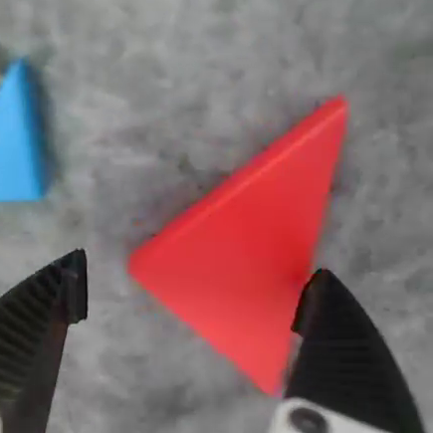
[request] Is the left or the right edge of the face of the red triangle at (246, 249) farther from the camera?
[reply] right
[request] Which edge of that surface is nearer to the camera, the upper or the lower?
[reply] upper
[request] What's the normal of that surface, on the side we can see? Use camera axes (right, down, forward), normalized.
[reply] x=0.21, y=0.47, z=-0.86
